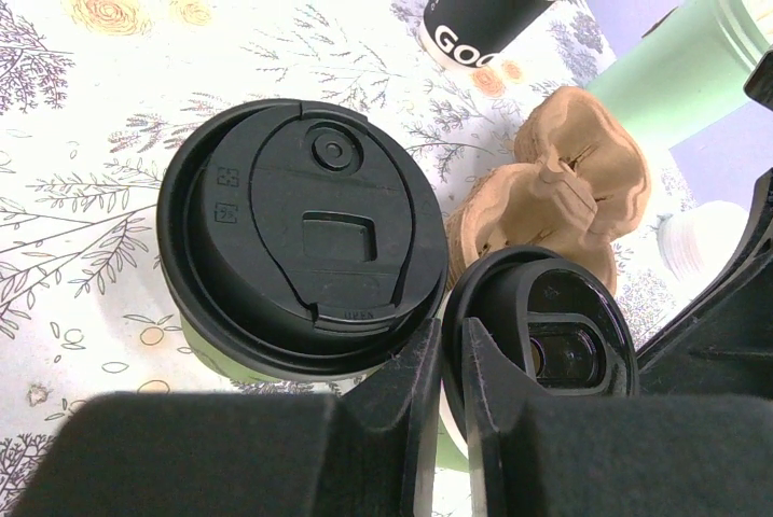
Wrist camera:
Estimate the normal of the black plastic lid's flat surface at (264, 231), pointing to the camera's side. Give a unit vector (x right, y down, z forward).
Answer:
(0.44, -0.34, -0.83)
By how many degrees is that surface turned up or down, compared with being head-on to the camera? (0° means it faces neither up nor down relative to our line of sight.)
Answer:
24° up
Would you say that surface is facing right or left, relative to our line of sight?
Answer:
Right
